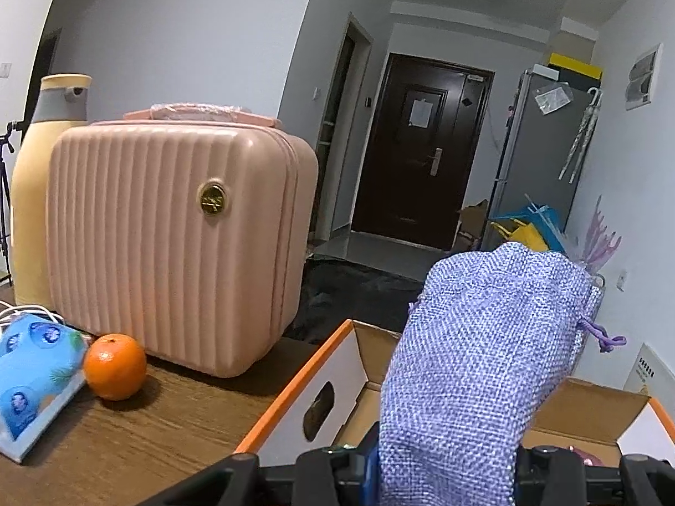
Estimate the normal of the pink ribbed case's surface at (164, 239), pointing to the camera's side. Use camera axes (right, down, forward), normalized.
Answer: x=-0.25, y=0.21, z=-0.95
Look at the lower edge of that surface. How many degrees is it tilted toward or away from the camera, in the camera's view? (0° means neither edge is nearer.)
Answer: Away by 14 degrees
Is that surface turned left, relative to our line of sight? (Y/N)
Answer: Y
